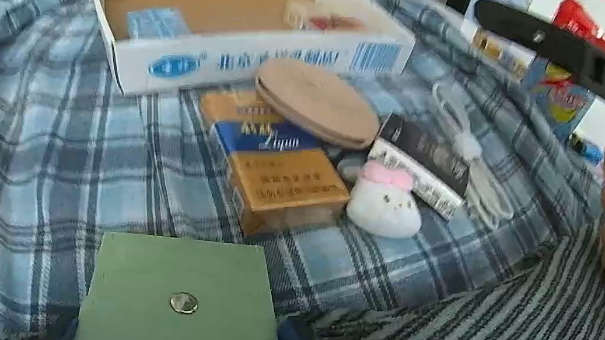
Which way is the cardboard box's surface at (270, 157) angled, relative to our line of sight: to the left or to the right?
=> right
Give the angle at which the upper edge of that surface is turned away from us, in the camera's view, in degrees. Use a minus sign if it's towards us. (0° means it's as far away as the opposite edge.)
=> 46
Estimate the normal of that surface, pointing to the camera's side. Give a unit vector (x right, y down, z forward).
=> (0.31, -0.67, -0.67)
